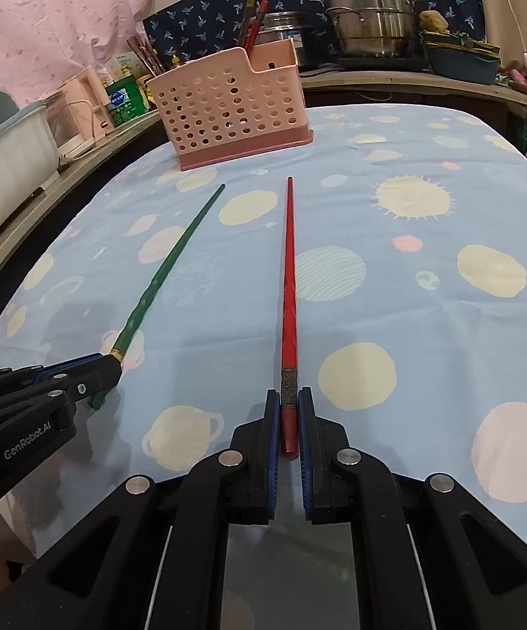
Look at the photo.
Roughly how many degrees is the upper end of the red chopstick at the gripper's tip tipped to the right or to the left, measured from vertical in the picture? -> 0°.
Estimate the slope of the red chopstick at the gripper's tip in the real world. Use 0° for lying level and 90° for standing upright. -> 2°.
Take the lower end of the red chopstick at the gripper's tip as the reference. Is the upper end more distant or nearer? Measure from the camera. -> More distant.
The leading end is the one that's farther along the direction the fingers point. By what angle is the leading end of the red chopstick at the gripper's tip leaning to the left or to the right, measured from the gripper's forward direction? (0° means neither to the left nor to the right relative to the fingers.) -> 0°.
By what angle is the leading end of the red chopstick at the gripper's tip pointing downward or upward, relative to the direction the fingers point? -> 36° upward.
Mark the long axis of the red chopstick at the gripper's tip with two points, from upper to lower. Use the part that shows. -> x=289, y=177 and x=289, y=459
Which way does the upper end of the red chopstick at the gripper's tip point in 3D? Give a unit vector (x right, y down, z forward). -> (0.06, -0.75, 0.66)
